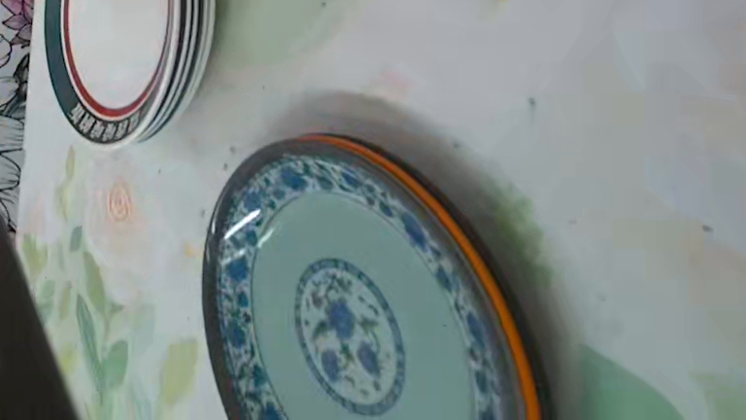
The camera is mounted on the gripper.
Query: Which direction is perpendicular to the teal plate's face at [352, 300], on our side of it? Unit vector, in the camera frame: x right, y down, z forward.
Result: (-0.64, 0.04, -0.77)
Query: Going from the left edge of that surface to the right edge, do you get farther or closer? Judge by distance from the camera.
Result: Closer.
